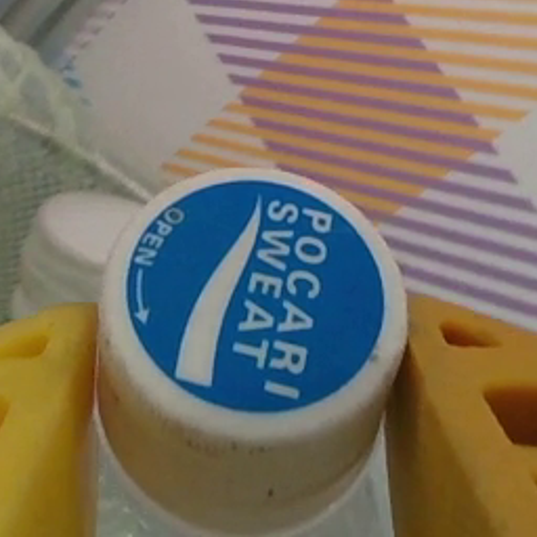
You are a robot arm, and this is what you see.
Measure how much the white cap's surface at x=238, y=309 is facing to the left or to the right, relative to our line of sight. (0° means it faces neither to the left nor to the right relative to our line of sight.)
6 degrees right
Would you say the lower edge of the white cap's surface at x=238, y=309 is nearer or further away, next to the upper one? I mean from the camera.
nearer
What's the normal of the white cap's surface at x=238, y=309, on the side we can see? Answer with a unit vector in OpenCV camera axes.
x=0.12, y=-0.59, z=-0.80
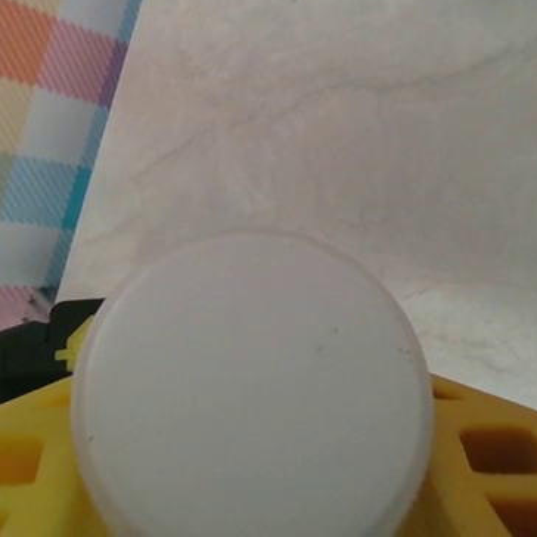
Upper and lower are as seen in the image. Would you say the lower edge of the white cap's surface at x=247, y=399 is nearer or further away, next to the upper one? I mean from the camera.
nearer
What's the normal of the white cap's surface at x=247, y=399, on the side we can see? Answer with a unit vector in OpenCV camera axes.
x=0.04, y=-0.47, z=-0.88
